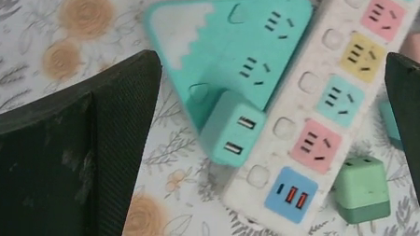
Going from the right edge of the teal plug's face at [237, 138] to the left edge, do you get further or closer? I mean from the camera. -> Closer.
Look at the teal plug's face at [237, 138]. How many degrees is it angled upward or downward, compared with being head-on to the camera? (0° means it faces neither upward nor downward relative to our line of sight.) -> Down by 18°.
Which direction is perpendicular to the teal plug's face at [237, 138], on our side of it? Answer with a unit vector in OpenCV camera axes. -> x=0.21, y=0.25, z=-0.94
